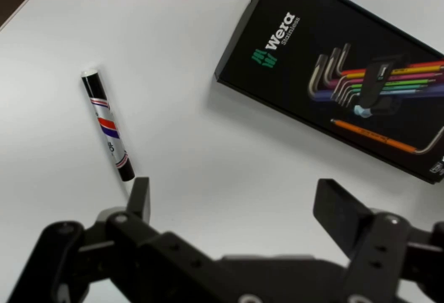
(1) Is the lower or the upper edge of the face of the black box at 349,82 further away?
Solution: lower
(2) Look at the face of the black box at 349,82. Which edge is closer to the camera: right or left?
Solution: left
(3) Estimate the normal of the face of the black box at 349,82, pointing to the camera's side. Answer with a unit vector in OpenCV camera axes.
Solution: (0.10, 0.42, -0.90)
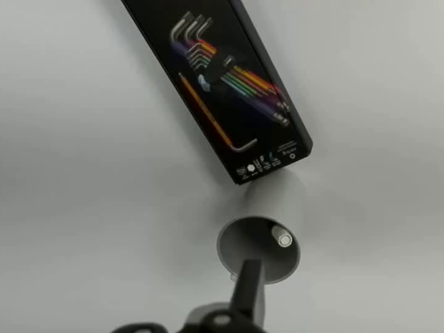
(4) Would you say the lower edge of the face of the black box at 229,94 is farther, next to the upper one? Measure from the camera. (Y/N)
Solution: Y
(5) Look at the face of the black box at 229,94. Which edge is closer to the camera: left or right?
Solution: right
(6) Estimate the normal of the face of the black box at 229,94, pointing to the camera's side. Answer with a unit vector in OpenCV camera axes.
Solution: (-0.25, 0.40, -0.88)
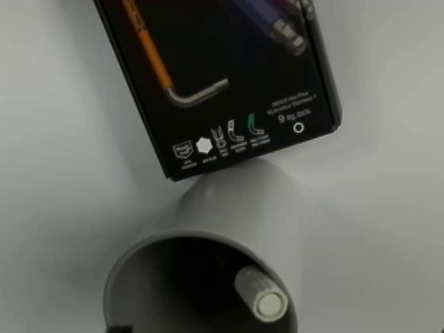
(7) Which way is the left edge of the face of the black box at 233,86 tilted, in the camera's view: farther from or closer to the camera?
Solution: farther
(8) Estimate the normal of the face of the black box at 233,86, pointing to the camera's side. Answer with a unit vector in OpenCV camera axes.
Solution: (-0.19, 0.30, -0.94)
